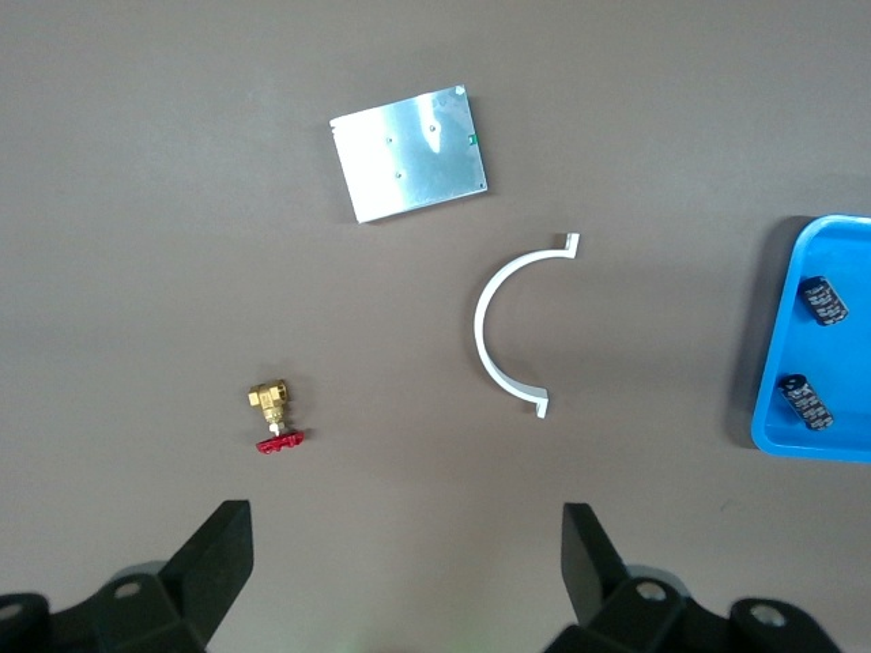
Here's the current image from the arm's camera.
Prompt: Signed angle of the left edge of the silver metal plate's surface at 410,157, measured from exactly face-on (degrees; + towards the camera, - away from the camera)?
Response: -2

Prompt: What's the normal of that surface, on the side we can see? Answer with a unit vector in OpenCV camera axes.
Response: (0.01, 0.23, -0.97)

